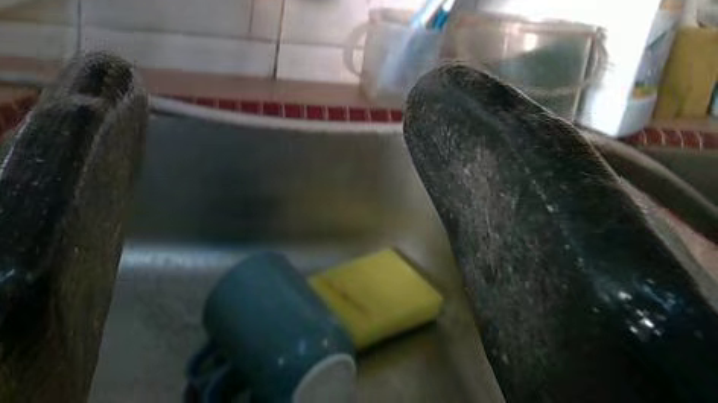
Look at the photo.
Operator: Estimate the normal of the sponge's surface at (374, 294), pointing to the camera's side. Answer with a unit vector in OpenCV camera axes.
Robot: (0.17, -0.78, -0.61)
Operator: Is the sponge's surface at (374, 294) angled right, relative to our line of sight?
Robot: Yes
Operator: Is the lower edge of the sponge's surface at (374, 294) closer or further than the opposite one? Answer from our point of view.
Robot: Closer
